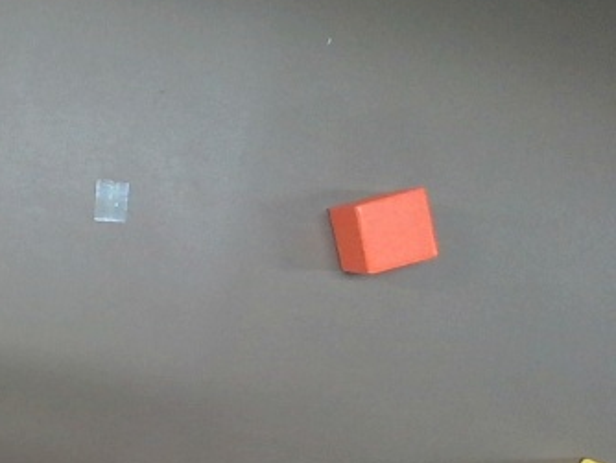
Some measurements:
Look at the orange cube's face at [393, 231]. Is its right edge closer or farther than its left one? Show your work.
Normal (right, down, forward): [0.34, 0.00, -0.94]
Result: farther
